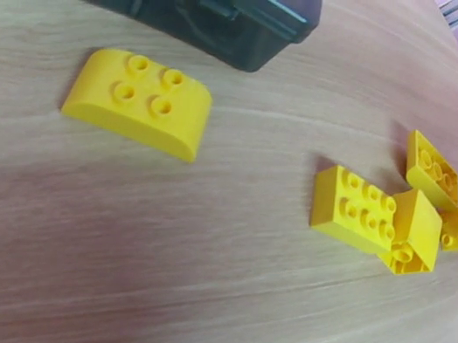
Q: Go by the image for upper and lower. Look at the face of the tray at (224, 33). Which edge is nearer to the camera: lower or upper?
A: upper
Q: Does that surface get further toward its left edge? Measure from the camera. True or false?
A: true
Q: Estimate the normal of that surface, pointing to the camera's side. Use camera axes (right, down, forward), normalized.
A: [-0.35, 0.88, -0.33]
